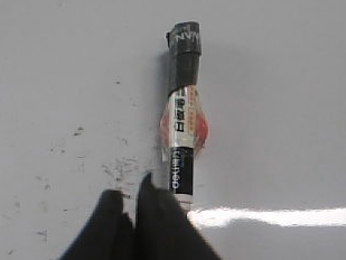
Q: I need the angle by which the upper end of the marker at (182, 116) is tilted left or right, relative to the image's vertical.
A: Right by 2°.
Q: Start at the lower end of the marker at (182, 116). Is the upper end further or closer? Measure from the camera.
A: Further.
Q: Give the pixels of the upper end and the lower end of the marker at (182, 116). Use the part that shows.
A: (186, 21) and (179, 210)
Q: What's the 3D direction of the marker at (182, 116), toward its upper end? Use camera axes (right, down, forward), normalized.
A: [0.04, -0.98, 0.22]
